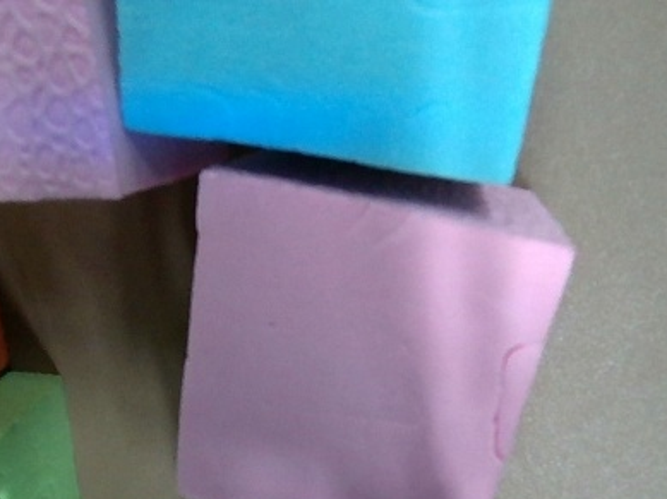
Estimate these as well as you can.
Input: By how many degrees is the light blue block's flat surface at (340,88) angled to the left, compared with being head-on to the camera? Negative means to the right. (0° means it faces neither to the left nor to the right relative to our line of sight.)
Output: 9
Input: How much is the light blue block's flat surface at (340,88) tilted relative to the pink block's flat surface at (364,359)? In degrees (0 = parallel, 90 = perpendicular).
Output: 1 degree
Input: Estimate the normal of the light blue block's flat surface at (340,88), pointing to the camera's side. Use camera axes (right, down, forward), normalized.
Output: [-0.16, 0.23, -0.96]
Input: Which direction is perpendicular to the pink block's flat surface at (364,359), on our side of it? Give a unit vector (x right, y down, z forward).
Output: [-0.16, 0.20, -0.97]
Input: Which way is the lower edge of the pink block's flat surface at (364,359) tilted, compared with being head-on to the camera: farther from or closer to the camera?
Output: Farther
